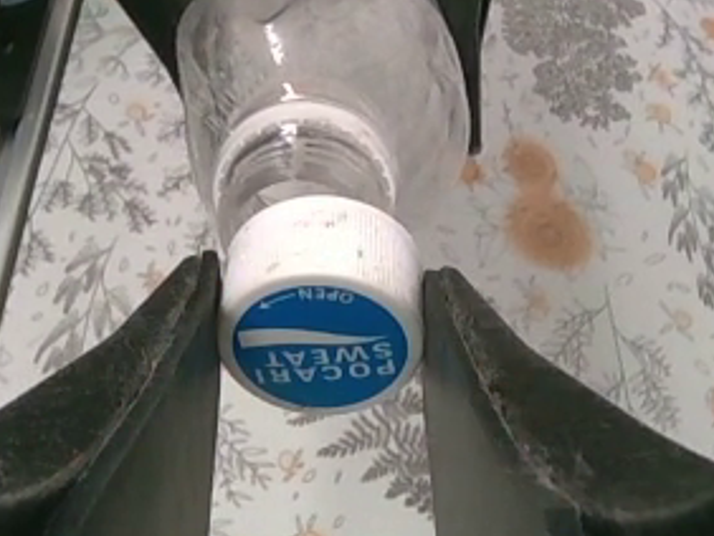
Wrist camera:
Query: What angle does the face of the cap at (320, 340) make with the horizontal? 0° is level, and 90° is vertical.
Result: 66°
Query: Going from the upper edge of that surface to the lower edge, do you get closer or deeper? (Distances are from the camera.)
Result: deeper
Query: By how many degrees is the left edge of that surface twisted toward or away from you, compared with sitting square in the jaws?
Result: toward me by 1°
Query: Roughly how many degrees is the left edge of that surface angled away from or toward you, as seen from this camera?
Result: 0°
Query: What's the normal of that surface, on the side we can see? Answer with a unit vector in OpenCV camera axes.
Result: [0.03, 0.59, -0.81]
